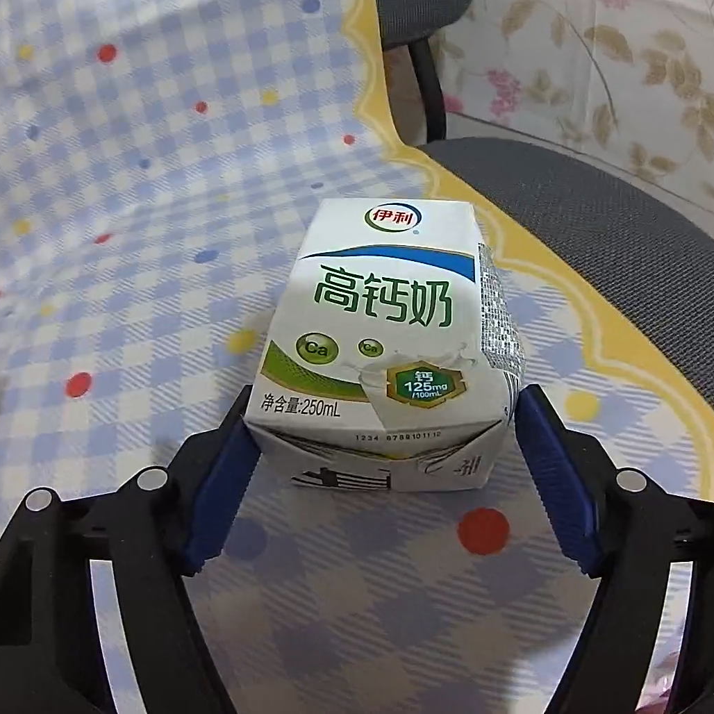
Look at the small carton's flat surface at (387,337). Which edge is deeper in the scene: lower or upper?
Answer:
upper
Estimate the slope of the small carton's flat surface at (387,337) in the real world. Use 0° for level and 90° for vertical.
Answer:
5 degrees
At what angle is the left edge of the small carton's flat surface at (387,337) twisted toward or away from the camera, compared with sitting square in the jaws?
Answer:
1 degree toward
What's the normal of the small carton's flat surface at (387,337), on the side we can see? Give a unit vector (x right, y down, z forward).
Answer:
(-0.04, -0.62, -0.79)
